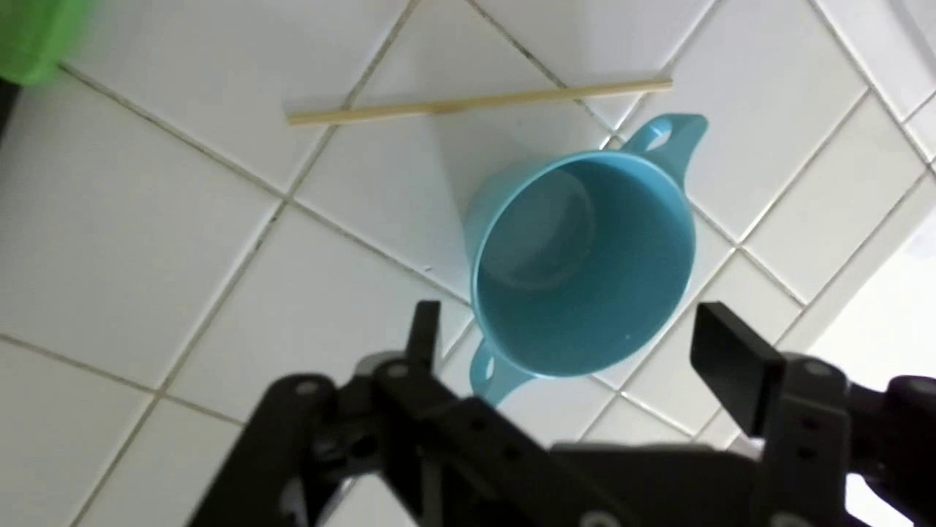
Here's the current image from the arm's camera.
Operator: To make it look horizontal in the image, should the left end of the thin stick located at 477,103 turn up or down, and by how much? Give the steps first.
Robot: Ends: left 288,122; right 671,83
Result: Turn it up by 6°.
